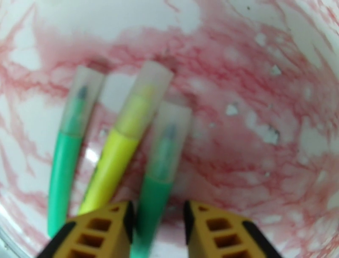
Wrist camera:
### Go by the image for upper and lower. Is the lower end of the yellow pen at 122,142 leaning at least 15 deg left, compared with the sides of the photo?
Yes.

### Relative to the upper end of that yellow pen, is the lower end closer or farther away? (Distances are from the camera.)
Farther away.

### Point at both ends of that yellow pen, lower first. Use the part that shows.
89,219 and 161,64

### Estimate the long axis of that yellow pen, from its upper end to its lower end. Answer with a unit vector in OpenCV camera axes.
[-0.45, 0.89, 0.07]

